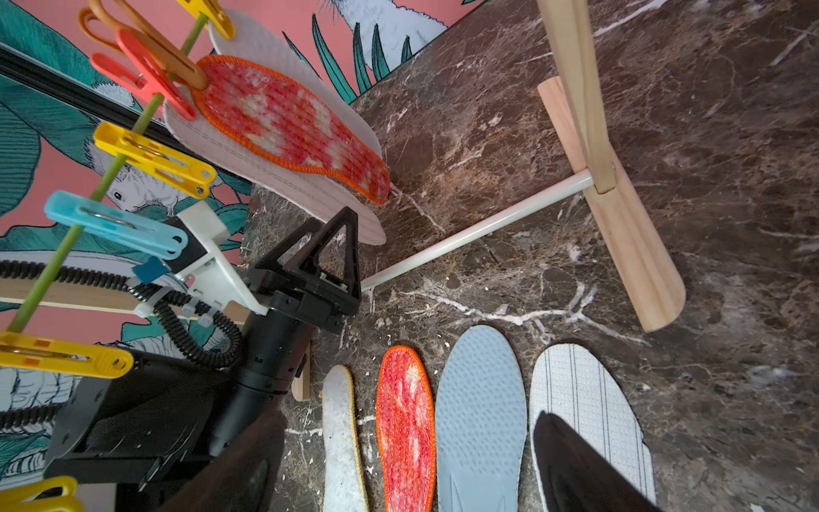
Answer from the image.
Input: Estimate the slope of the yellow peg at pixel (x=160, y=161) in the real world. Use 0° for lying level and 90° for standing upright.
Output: 79°.
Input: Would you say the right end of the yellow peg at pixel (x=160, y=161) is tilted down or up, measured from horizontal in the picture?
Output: Down.
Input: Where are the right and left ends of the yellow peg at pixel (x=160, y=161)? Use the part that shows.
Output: (x=212, y=186) and (x=96, y=129)
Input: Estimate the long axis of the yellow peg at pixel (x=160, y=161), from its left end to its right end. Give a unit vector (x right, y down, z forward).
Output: [0.69, 0.37, 0.62]
